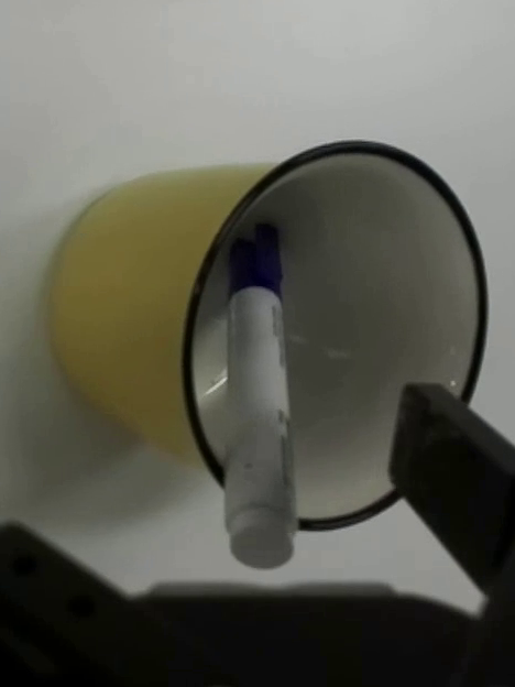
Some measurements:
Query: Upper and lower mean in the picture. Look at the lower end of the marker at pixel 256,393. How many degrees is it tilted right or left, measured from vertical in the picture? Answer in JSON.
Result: {"direction": "right", "degrees": 1}
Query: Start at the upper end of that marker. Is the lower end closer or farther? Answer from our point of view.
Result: Closer
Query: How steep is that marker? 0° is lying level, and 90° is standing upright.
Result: 45°
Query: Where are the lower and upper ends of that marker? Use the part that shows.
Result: 259,567 and 253,225
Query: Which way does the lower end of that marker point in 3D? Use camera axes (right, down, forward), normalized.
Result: [0.01, 0.59, -0.80]
